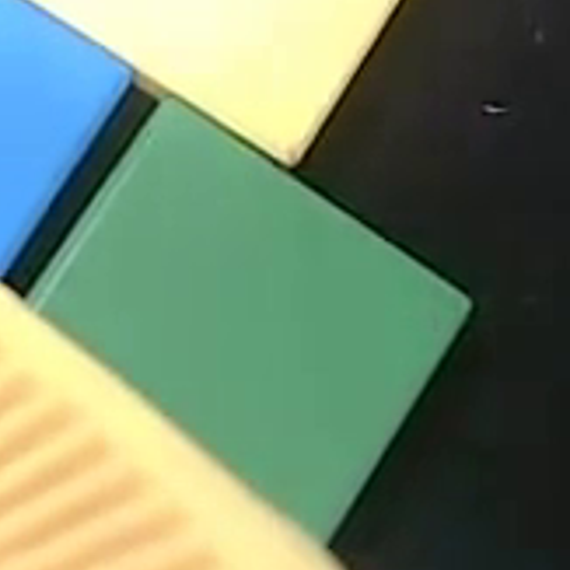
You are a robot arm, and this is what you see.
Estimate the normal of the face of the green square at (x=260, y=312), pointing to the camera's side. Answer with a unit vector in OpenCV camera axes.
(0.24, -0.04, -0.97)

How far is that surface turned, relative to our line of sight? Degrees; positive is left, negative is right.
-13

